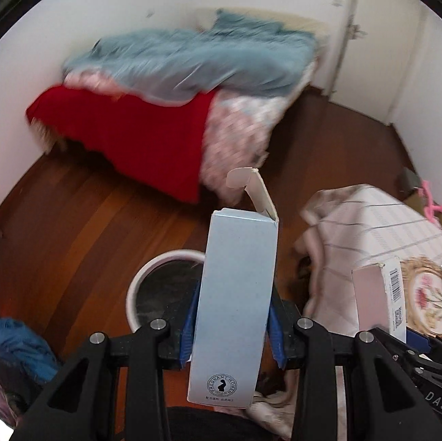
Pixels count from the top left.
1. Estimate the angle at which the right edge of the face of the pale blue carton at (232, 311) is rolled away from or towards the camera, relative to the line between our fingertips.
Towards the camera by 3 deg
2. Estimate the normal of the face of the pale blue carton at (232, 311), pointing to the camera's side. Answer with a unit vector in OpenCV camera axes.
(-0.08, -0.25, -0.96)
